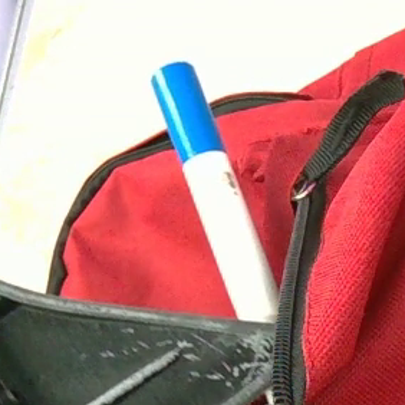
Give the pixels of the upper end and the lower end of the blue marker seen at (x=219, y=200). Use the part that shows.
(x=166, y=66) and (x=267, y=322)
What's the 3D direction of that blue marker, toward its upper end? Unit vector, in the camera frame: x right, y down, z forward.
(-0.33, -0.87, 0.37)
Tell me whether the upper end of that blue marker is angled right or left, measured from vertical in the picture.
left
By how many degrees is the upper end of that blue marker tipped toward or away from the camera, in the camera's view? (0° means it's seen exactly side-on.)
away by 22°
